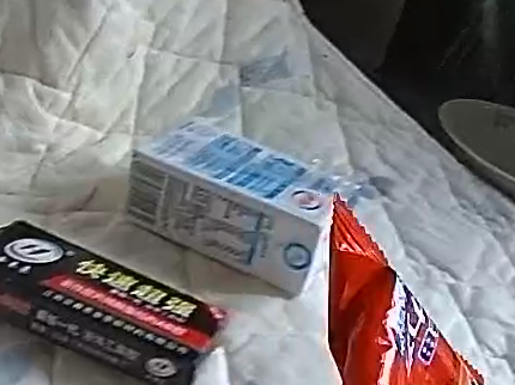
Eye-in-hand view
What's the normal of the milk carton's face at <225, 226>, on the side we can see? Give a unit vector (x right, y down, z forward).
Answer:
x=-0.39, y=0.32, z=-0.87
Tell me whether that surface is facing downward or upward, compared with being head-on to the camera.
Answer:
Downward.
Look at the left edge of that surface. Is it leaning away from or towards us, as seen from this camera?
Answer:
Away from us.
